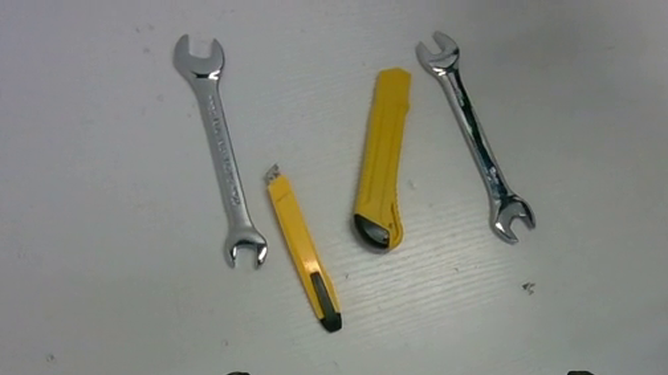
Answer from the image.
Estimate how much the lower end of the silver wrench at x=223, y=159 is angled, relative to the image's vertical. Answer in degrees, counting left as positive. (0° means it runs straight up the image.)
-14

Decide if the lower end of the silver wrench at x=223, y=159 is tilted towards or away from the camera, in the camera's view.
towards

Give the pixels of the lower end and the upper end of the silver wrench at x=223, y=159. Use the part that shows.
x=252, y=268 and x=191, y=34

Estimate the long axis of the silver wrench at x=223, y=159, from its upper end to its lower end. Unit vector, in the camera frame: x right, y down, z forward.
x=0.23, y=0.93, z=-0.30

